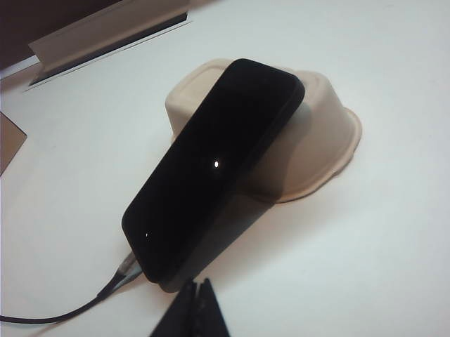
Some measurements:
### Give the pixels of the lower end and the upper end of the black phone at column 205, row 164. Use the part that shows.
column 132, row 269 and column 275, row 62

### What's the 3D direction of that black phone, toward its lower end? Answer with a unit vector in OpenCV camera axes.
[-0.57, 0.82, 0.02]

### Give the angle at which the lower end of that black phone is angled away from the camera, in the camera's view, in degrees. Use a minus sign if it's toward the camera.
3

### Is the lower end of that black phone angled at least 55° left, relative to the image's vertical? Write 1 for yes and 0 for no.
0

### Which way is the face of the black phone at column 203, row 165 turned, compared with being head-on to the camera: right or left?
Left

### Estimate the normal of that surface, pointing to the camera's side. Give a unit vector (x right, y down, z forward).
[-0.55, -0.37, -0.75]

